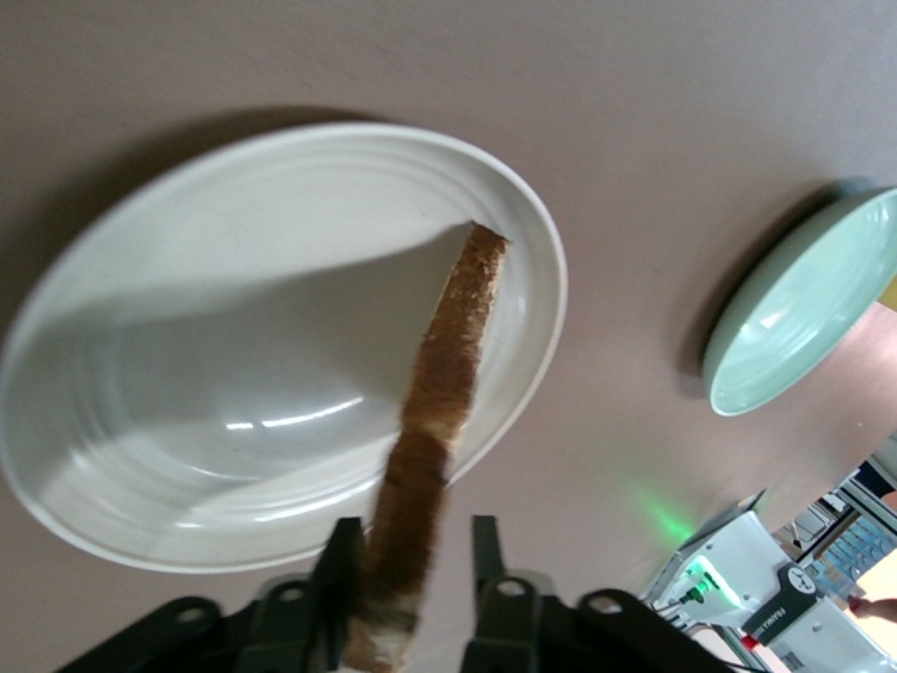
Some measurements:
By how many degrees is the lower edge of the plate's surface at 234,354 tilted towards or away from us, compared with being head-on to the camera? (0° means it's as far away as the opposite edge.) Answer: away from us by 36 deg
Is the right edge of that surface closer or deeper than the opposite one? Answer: deeper
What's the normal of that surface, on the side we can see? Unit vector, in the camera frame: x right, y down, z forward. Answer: x=0.53, y=0.54, z=-0.65
